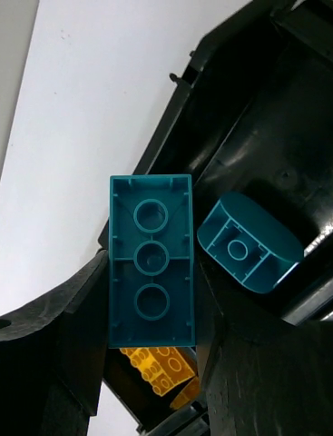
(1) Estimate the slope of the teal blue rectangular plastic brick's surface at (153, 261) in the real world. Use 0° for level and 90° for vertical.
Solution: 47°
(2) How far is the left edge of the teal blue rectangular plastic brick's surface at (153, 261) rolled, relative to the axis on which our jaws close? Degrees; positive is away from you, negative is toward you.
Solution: 0
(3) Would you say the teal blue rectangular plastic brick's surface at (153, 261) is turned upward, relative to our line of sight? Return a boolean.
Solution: true
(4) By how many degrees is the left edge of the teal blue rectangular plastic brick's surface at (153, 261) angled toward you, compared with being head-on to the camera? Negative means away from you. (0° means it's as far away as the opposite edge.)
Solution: -2
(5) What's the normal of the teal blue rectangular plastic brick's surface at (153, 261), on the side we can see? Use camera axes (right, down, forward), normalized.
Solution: x=0.00, y=-0.26, z=-0.97
